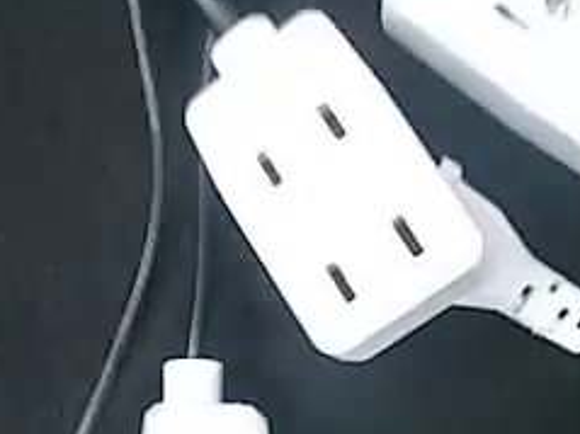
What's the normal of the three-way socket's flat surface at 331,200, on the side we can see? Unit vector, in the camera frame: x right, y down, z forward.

[-0.16, -0.16, -0.97]

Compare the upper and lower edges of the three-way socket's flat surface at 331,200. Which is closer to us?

lower

